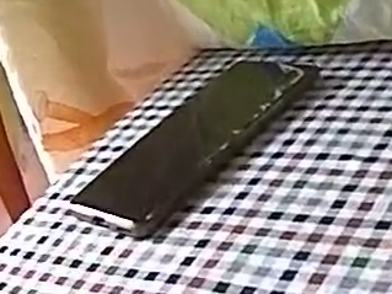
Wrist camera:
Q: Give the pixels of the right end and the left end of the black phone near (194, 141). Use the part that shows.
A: (303, 54) and (91, 233)
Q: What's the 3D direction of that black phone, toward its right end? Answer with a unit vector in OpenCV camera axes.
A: x=0.70, y=-0.54, z=0.47
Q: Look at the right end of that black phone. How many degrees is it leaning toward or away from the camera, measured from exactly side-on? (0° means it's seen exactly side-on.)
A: Away by 30°
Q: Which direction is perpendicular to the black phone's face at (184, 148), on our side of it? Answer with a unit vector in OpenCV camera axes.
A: x=-0.34, y=-0.83, z=-0.43
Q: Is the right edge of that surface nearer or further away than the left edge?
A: Nearer
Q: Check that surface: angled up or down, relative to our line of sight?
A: Up
